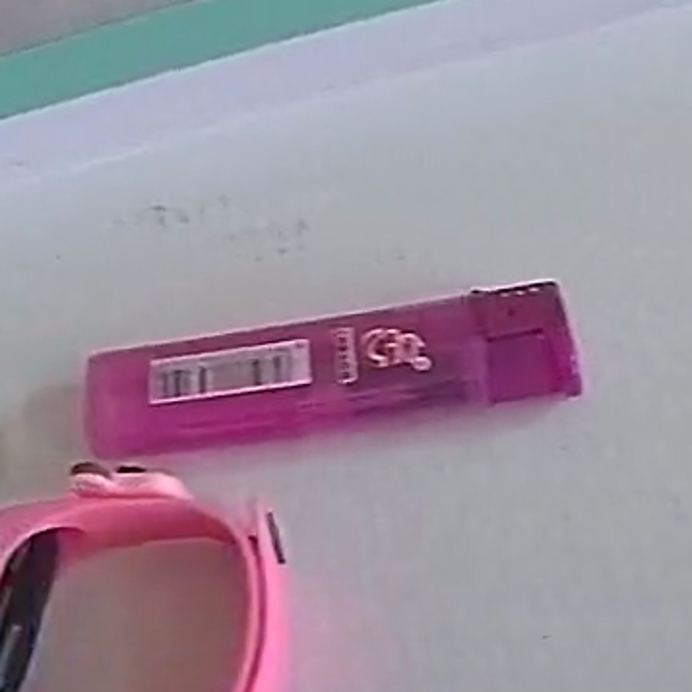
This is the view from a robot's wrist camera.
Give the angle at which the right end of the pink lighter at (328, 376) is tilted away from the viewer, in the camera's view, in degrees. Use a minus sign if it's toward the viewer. -7
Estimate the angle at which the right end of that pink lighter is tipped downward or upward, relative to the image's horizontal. up by 9°
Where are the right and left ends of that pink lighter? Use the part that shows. (572, 332) and (83, 413)
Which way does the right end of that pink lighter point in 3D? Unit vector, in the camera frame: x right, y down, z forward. x=0.98, y=-0.17, z=-0.09
